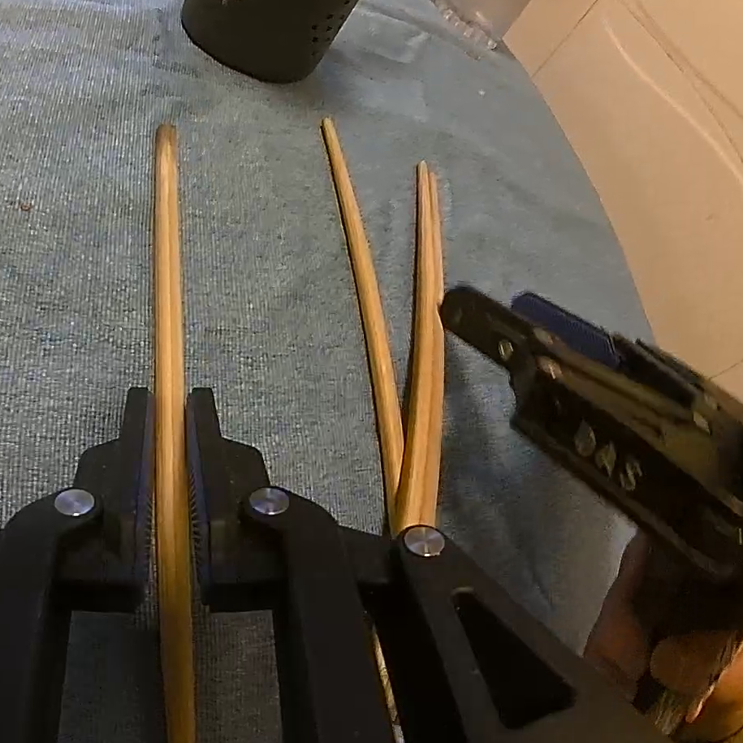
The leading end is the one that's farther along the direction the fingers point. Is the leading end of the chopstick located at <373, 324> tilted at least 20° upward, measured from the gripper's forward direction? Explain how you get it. Ends: upper <325, 118>; lower <398, 533>
Axis, lower to upper (right, down, forward): [-0.15, -0.94, 0.30]
Fingers: [-0.38, -0.44, 0.81]
Result: yes
